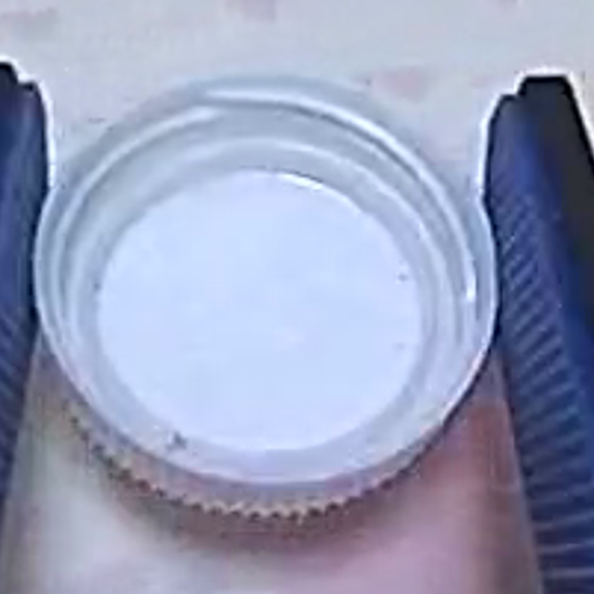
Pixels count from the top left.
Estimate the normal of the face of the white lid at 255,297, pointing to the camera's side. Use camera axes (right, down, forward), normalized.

[0.10, -0.30, -0.95]

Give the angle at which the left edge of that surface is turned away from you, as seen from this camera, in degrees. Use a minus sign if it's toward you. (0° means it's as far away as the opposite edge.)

-5

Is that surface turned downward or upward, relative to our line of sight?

up

